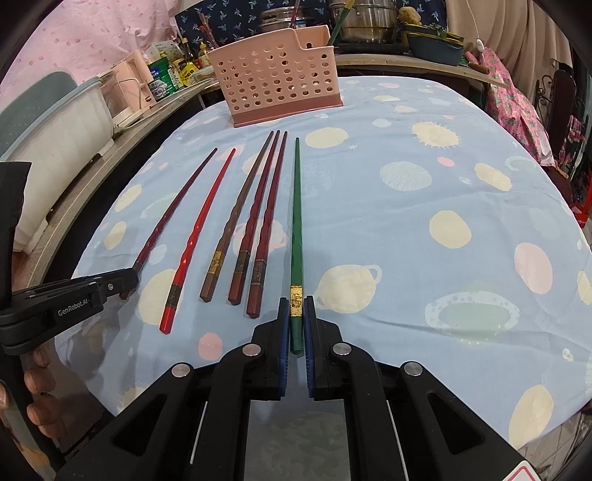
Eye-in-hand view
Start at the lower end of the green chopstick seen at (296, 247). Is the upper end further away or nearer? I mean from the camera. Further away
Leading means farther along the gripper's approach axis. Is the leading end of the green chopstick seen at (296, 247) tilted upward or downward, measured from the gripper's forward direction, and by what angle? 36° up
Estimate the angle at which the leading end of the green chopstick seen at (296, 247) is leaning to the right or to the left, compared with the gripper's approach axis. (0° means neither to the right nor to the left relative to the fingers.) 0°
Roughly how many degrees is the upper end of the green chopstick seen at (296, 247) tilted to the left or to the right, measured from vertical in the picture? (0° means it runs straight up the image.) 0°
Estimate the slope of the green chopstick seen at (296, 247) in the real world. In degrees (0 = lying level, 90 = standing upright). 3°
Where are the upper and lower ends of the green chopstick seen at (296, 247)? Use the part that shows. (297, 138) and (296, 356)
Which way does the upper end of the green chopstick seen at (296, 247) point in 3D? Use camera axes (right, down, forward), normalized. (0.01, -0.75, 0.66)
